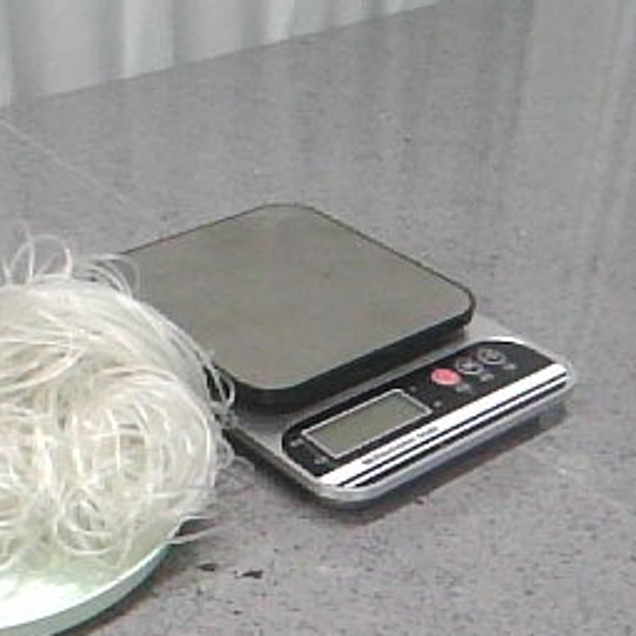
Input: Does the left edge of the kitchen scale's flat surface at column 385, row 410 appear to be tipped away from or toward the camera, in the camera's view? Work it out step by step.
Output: Normal (right, down, forward): x=0.12, y=-0.83, z=-0.55
Result: toward the camera
